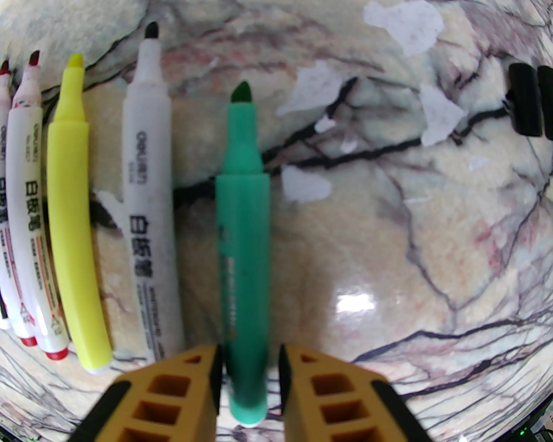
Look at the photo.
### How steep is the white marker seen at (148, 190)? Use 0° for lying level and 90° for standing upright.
2°

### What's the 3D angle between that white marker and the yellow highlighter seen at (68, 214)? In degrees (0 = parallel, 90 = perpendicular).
3°

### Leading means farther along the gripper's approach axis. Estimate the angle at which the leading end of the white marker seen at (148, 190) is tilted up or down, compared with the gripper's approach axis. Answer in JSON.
{"direction": "up", "degrees": 71}

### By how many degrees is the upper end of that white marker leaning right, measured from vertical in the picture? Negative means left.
-3

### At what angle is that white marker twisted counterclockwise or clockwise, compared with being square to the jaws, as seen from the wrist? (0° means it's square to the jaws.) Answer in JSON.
{"direction": "counterclockwise", "degrees": 2}

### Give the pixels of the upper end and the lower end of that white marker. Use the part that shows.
(154, 22) and (169, 360)

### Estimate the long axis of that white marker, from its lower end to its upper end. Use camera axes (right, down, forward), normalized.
(-0.01, -0.99, -0.17)

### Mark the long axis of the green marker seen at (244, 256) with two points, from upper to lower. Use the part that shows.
(240, 81) and (250, 426)

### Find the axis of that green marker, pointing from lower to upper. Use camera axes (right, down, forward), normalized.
(-0.01, -0.98, -0.18)

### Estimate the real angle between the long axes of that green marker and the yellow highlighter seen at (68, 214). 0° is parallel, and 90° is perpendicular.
3°

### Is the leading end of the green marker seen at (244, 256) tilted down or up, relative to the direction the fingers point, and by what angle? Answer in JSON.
{"direction": "up", "degrees": 71}

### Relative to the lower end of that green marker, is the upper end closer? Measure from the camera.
yep

